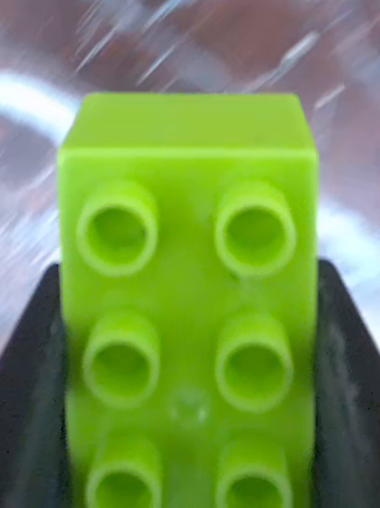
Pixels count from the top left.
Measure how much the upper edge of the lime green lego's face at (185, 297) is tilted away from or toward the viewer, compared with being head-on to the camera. Toward by 30 degrees.
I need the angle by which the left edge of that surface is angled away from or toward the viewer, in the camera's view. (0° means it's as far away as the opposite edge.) 0 degrees.
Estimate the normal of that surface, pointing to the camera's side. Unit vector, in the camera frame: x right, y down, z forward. (0.00, 0.46, -0.89)
